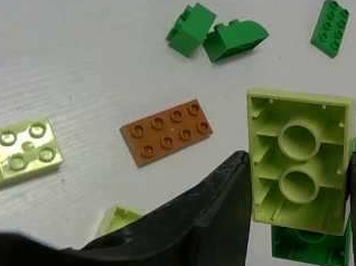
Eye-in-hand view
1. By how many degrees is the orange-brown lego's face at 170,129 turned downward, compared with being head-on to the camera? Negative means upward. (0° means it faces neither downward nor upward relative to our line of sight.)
-13
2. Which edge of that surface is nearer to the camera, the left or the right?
left
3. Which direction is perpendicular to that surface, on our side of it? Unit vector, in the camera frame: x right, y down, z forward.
(0.36, -0.21, -0.91)
